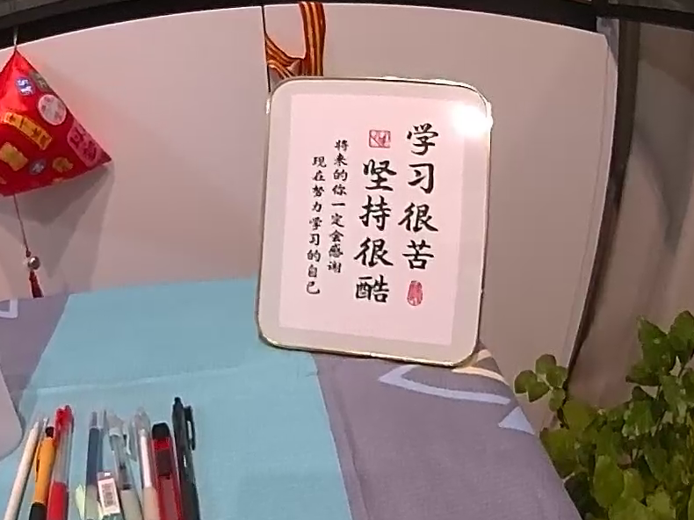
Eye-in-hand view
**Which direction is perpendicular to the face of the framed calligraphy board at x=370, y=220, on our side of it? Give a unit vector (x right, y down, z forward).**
x=-0.13, y=-0.04, z=-0.99

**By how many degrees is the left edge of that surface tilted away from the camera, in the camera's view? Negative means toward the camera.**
5

